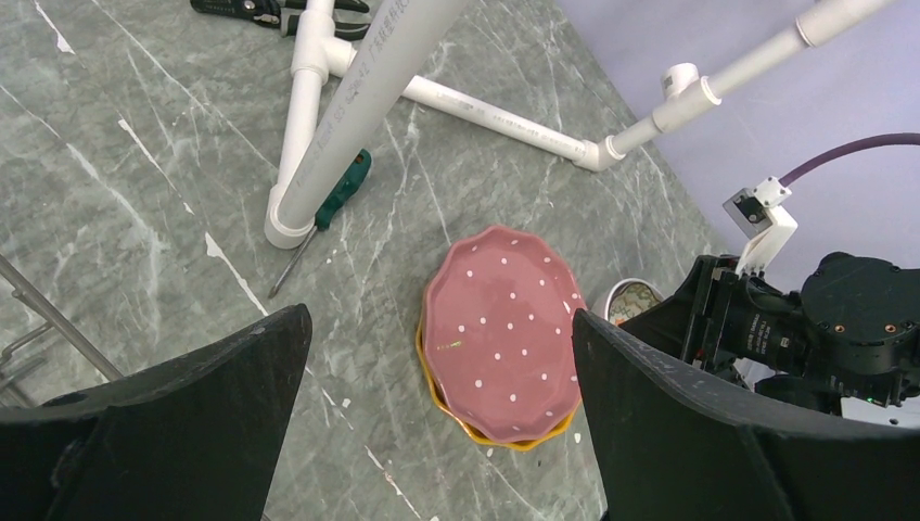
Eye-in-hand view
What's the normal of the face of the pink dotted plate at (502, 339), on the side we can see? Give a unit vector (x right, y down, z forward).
(0.55, -0.20, -0.81)
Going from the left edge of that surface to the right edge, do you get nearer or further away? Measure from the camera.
Further away.
